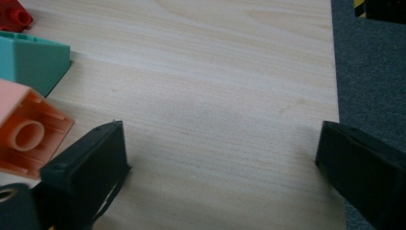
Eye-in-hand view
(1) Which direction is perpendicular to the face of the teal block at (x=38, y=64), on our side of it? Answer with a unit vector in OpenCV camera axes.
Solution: x=0.95, y=0.27, z=-0.15
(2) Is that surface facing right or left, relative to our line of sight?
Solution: Right.
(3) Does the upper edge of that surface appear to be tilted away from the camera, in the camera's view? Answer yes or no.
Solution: No.
